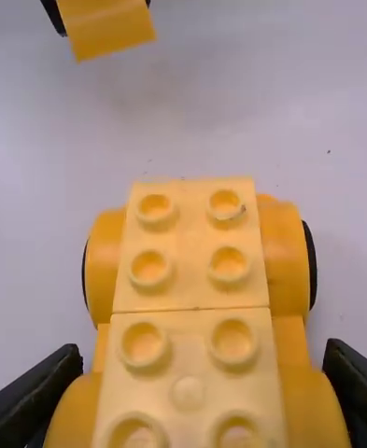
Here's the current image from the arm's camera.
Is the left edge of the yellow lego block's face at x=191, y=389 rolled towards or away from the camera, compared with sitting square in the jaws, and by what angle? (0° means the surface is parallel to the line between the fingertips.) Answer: Away by 2°
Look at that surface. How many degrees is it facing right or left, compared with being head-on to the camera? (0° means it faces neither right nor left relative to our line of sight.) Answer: Left by 4°
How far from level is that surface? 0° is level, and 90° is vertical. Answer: 3°
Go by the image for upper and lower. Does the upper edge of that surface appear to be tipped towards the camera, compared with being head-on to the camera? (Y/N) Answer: N
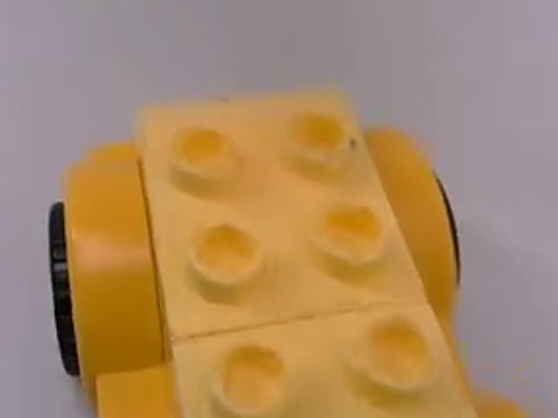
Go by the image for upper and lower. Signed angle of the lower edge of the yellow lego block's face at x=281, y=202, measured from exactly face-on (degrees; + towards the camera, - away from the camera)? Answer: 34
